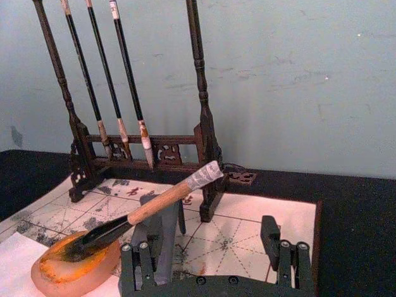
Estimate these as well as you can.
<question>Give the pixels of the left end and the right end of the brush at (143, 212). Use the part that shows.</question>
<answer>(47, 270) and (219, 166)</answer>
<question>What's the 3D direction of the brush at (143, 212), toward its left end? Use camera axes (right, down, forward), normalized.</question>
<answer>x=-0.79, y=0.52, z=0.31</answer>
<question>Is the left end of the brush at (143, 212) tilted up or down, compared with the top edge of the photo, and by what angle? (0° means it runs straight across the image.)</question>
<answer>31 degrees down</answer>
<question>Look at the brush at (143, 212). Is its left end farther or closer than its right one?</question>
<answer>Farther</answer>
